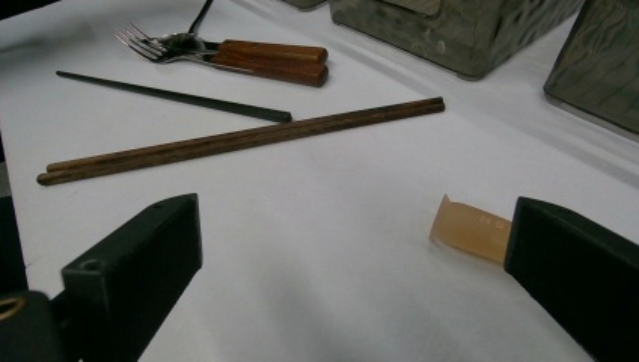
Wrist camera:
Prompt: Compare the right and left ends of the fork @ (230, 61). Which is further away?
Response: Left.

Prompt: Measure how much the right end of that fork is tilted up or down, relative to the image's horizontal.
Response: Down by 8 degrees.

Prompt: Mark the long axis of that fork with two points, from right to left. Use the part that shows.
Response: (327, 74) and (117, 46)

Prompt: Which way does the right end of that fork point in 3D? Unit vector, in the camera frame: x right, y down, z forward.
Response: [0.89, 0.25, -0.39]

